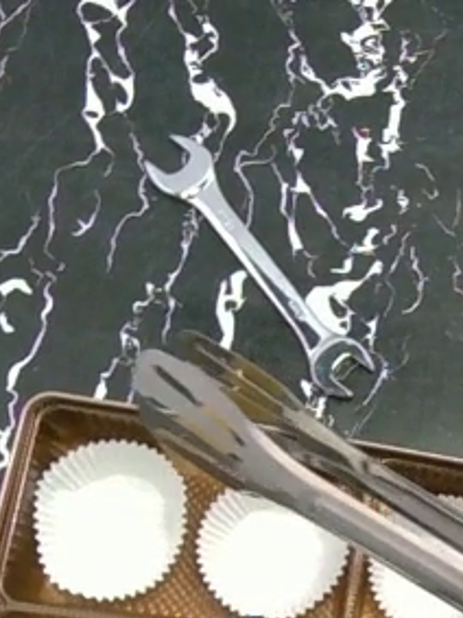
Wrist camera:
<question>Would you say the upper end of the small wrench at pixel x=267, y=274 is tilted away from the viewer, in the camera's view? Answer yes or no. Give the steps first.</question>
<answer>Ends: upper x=164, y=143; lower x=359, y=391
Axis, lower to upper (right, down, forward): [-0.56, -0.75, 0.36]
Result: yes</answer>
